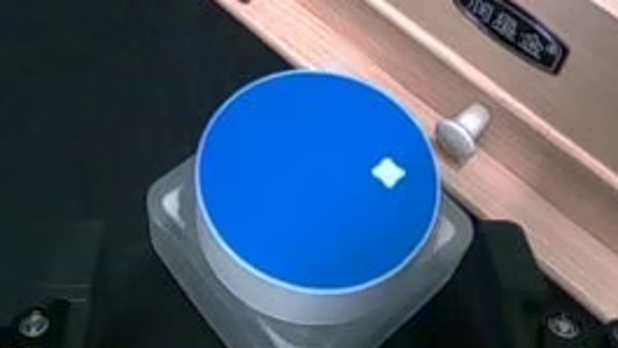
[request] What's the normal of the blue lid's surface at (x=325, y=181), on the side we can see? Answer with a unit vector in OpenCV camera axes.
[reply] x=0.07, y=-0.47, z=-0.88
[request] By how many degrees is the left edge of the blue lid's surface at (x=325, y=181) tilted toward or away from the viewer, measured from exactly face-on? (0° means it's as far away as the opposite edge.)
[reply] 6° toward.
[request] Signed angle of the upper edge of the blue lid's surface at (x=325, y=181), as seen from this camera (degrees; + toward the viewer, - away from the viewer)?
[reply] -28
